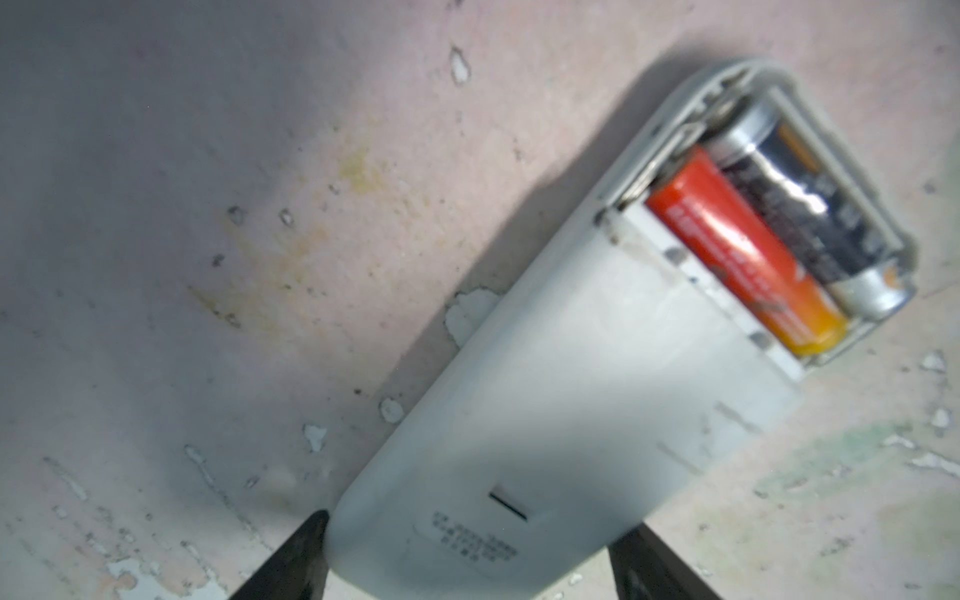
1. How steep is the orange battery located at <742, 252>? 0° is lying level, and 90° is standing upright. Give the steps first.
Ends: upper <669, 170>; lower <829, 349>
Axis, lower to upper (right, down, forward): [-0.76, -0.63, -0.14]
Up: [-0.03, 0.31, -0.95]
Result: 3°
